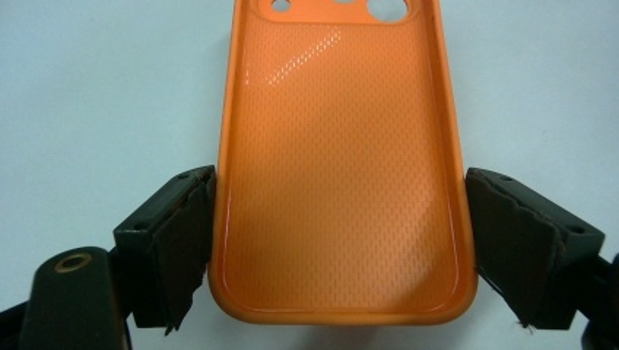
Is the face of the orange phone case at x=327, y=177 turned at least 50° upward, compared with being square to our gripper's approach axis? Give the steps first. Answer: Normal (right, down, forward): (0.02, -0.30, -0.95)
Fingers: (0.00, -0.30, 0.95)
Result: Nope.
